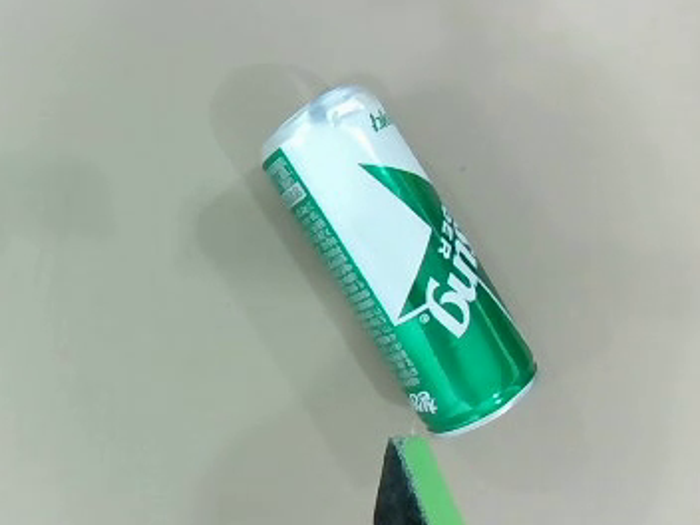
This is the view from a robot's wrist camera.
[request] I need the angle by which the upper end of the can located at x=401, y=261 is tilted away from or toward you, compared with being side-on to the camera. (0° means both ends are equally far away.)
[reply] Toward me by 3°
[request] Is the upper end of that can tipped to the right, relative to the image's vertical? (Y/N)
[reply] N
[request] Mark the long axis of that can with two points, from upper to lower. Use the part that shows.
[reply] x=303, y=107 and x=493, y=418
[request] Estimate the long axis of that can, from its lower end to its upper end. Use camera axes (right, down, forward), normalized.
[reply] x=-0.53, y=-0.85, z=-0.02
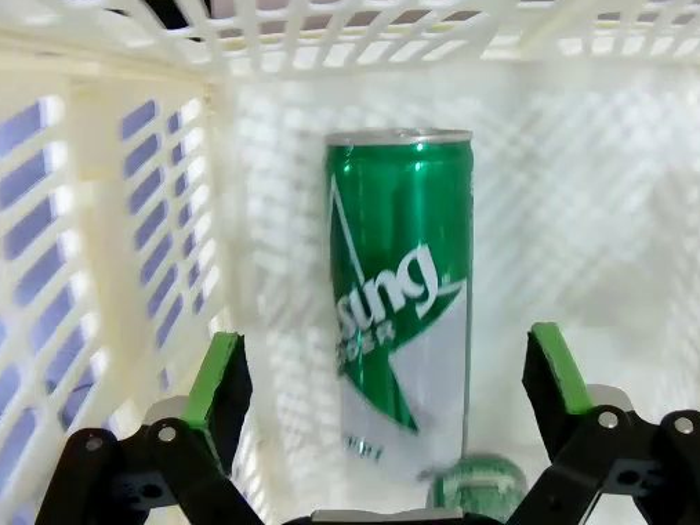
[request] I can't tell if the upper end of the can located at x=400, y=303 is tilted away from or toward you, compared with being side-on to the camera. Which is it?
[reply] Toward me
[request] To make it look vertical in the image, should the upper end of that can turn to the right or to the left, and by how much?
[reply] Turn it to the right by 2°
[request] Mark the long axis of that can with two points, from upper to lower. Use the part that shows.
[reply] x=392, y=129 and x=407, y=477
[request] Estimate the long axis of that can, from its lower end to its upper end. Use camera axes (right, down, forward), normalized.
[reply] x=-0.07, y=-0.95, z=-0.31
